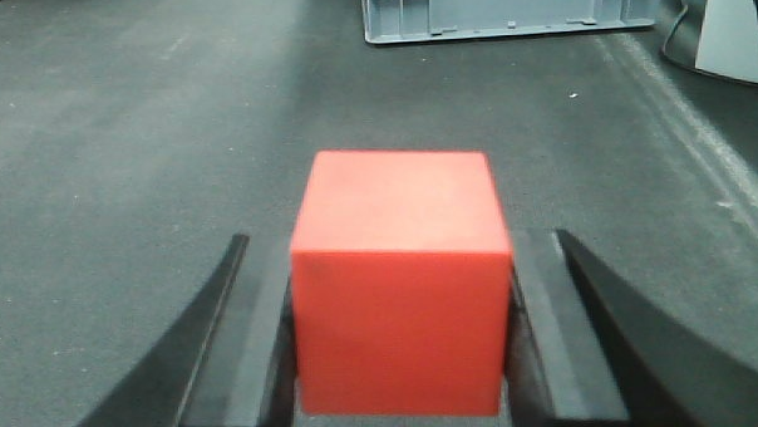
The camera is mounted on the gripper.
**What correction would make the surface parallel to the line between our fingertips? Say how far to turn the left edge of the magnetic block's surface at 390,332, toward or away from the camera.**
Turn it toward the camera by 2 degrees

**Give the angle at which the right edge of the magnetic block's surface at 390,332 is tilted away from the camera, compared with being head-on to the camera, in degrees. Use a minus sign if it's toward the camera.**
-2

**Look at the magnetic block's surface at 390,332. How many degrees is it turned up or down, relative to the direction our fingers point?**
Down by 7 degrees

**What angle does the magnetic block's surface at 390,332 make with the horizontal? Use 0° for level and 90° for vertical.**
89 degrees

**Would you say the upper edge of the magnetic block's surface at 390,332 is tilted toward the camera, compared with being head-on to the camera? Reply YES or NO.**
YES

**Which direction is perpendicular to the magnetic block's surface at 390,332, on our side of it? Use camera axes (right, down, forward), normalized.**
(-0.04, 0.61, -0.79)

